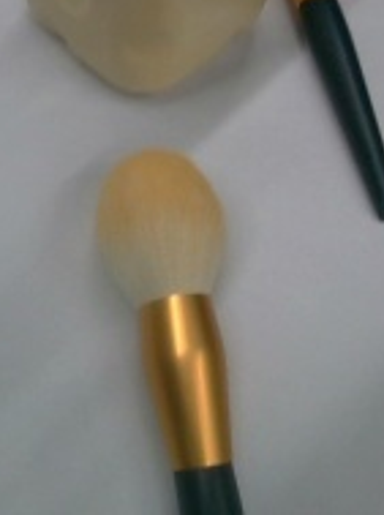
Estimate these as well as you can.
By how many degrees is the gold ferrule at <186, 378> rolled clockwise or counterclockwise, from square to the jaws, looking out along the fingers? 11 degrees counterclockwise.
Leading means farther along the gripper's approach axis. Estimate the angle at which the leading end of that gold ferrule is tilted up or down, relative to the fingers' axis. 58 degrees up.
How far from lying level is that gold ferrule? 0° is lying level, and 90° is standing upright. 13 degrees.
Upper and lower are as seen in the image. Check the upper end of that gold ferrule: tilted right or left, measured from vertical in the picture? Left.
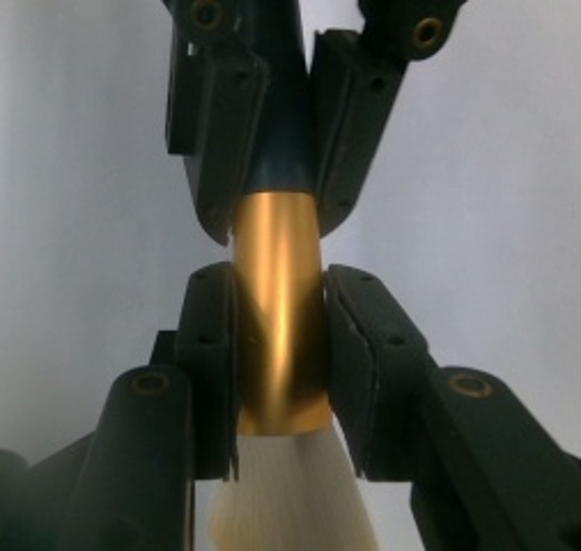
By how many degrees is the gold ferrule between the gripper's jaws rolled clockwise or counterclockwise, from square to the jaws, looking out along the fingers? 4 degrees counterclockwise.
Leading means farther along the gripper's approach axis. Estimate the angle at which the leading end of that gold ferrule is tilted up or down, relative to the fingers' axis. 66 degrees up.
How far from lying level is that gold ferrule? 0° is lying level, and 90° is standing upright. 5 degrees.
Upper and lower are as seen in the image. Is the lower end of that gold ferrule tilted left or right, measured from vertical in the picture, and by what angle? 3 degrees right.
